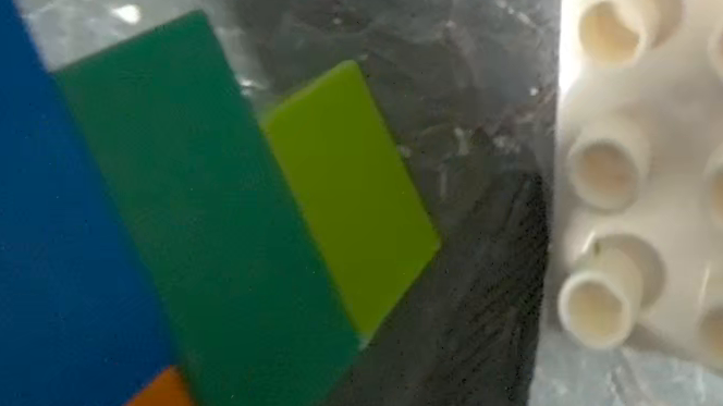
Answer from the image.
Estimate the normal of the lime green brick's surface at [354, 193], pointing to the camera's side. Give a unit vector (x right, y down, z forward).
[0.63, -0.21, -0.75]
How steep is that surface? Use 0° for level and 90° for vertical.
85 degrees
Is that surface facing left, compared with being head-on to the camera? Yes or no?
No
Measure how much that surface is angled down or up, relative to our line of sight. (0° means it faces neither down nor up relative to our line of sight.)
Up by 16 degrees
